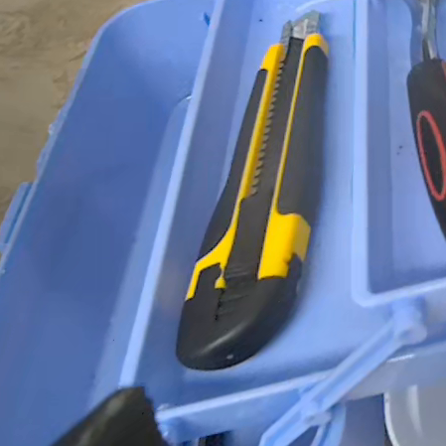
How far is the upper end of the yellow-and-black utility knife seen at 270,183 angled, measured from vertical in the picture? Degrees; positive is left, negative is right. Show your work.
Ends: upper 310,11; lower 227,375
Result: -13
